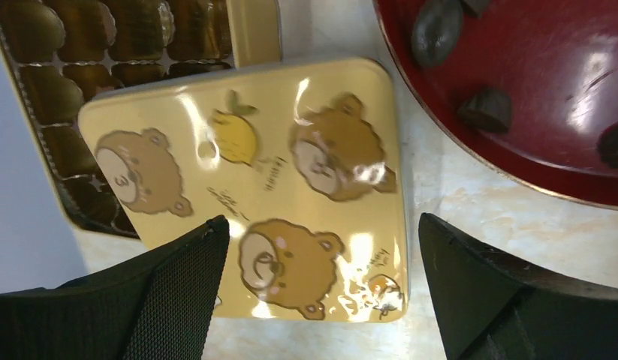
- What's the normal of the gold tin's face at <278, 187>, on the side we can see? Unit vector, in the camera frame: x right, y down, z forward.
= x=-0.21, y=0.44, z=-0.87
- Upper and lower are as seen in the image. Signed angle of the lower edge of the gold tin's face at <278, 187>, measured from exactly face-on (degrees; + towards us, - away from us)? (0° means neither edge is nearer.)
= -29
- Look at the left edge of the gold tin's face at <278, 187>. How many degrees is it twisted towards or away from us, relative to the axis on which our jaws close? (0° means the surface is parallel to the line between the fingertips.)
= 10 degrees away from us
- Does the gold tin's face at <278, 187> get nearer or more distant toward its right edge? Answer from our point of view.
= Nearer
